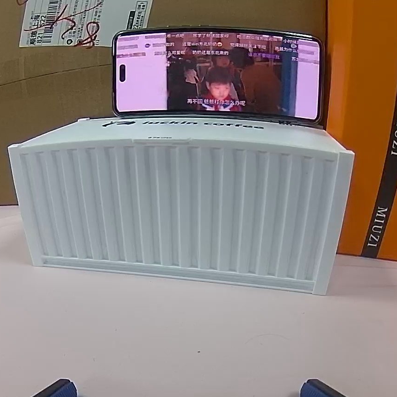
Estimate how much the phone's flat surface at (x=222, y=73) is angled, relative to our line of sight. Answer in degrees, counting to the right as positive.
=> -1
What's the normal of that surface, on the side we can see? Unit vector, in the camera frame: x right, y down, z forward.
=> (-0.08, 0.25, -0.96)
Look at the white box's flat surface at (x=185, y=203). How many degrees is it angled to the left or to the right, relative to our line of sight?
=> Left by 12°
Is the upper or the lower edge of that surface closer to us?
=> Upper
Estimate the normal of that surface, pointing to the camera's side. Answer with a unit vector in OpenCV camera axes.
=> (-0.17, 0.33, -0.93)
